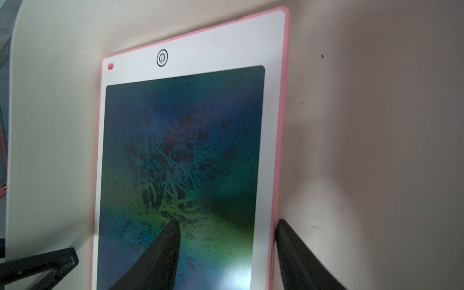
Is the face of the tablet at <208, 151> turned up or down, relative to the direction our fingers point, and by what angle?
20° up.
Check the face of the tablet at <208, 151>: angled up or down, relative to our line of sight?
Down.
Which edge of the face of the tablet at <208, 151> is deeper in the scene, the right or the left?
The left edge.
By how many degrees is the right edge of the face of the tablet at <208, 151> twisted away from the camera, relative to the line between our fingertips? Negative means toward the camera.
-22
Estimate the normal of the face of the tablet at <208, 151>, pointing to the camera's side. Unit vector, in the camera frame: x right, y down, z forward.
(-0.36, 0.13, -0.92)
